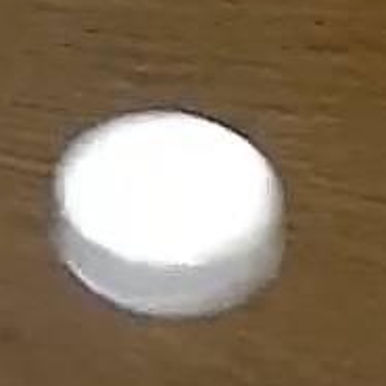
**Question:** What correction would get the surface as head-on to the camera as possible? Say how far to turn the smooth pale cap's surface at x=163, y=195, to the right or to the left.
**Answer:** turn it left by 3°

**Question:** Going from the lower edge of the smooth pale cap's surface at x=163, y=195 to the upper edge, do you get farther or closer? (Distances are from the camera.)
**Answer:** farther

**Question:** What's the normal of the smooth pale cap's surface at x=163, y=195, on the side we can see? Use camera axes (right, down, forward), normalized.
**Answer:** (0.05, -0.68, -0.73)

